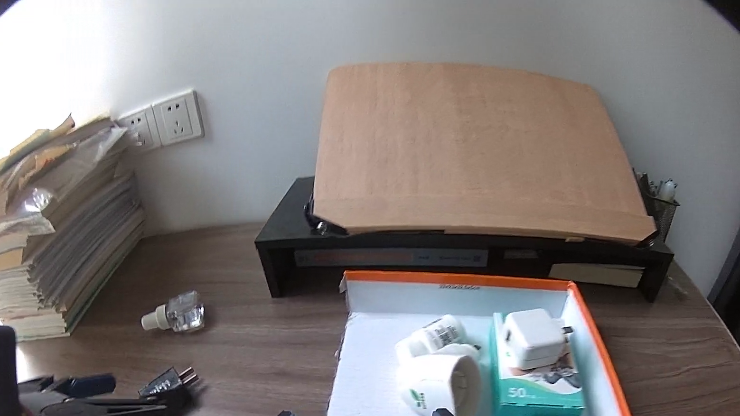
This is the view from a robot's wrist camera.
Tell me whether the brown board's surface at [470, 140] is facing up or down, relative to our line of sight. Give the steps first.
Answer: Normal (right, down, forward): [-0.09, -0.51, -0.86]
Result: Up.
